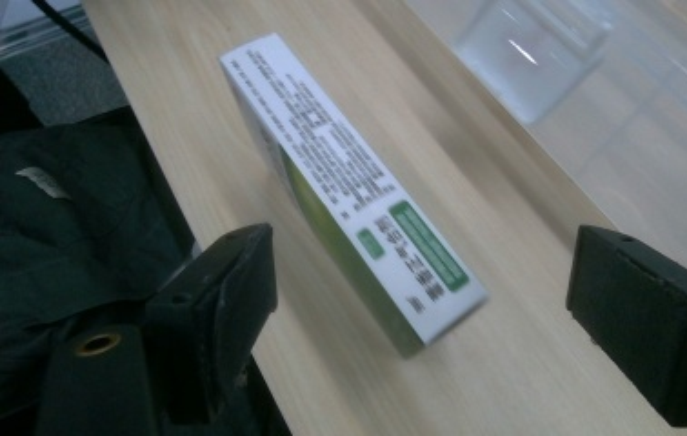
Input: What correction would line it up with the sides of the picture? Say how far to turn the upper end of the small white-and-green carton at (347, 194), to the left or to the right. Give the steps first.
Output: Ends: upper (239, 44); lower (446, 331)
Result: turn it right by 36°
